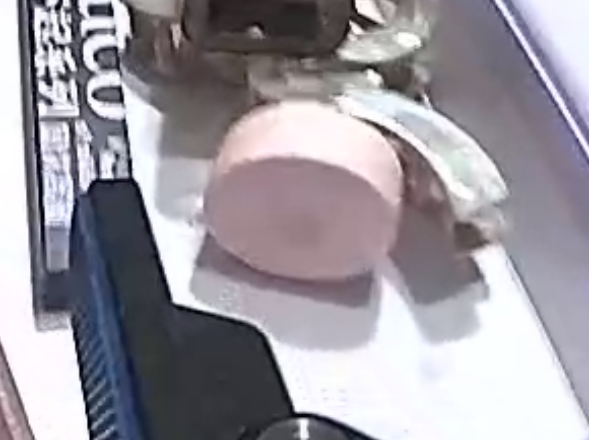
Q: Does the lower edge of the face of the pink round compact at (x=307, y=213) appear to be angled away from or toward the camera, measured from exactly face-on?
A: Away from the camera.
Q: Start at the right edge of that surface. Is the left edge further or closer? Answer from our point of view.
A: Further.
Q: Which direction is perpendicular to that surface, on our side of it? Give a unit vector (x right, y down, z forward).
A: [-0.13, 0.75, -0.65]
